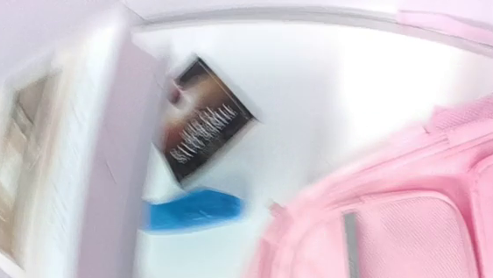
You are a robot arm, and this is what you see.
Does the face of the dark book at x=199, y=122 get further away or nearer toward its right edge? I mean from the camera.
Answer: Nearer.
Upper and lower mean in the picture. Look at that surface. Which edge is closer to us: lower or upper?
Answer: The lower edge.
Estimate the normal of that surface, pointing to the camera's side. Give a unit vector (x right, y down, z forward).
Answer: x=-0.47, y=-0.40, z=-0.78
